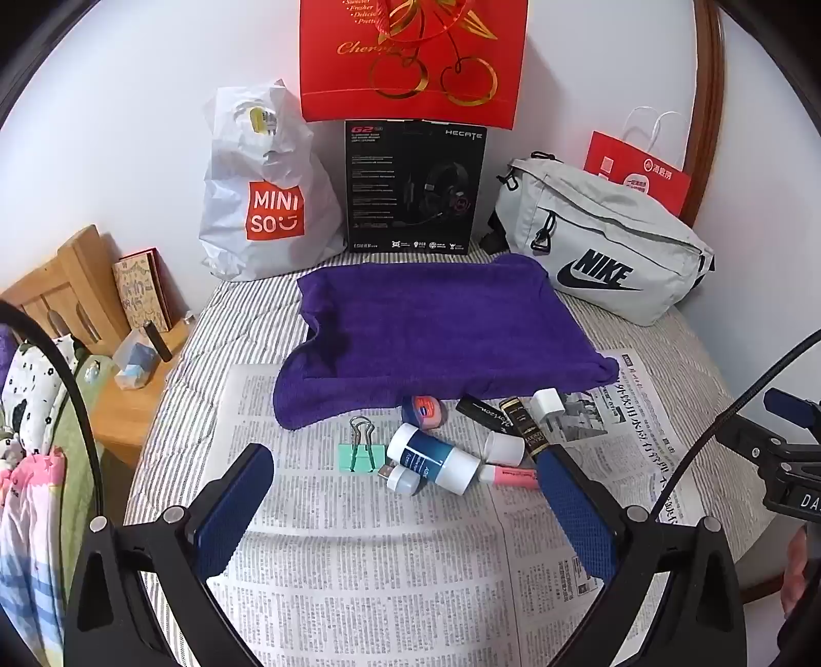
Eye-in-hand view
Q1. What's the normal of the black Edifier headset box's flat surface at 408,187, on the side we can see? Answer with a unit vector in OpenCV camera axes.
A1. (0.07, 0.70, -0.71)

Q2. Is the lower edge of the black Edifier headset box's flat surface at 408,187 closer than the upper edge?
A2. no

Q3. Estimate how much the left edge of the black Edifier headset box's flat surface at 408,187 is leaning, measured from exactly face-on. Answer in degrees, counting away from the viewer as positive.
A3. -4

